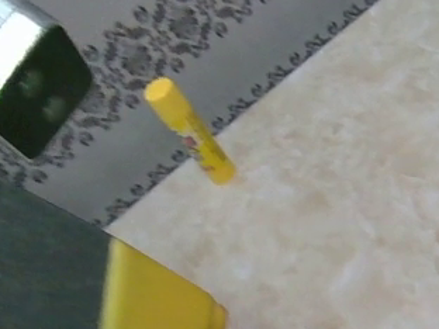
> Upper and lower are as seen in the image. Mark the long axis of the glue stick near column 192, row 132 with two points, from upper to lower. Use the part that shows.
column 152, row 81 and column 229, row 179
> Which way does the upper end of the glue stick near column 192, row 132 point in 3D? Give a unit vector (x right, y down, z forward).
x=-0.48, y=-0.63, z=-0.61
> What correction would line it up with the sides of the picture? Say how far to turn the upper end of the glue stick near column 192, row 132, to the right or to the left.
turn it 38° right
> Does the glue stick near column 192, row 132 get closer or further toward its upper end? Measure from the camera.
closer
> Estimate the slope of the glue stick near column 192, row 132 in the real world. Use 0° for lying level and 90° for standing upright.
89°
